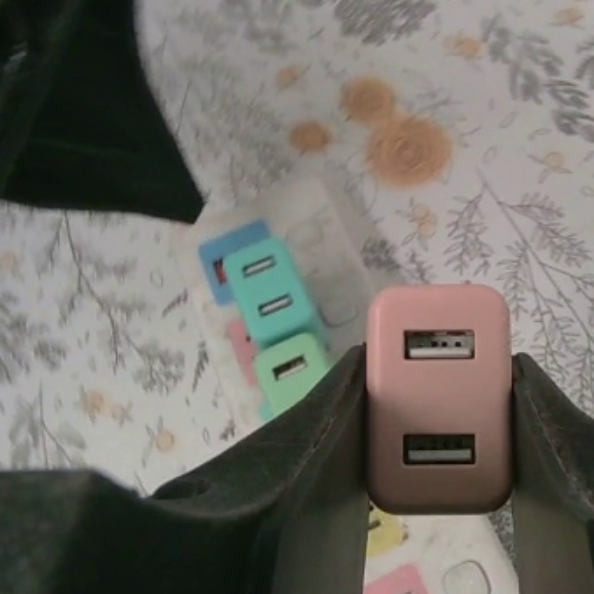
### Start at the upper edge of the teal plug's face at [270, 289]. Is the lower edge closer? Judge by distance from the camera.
Yep

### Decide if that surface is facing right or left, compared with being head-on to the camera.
Left

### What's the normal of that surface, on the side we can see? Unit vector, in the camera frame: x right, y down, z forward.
[-0.22, -0.41, -0.89]

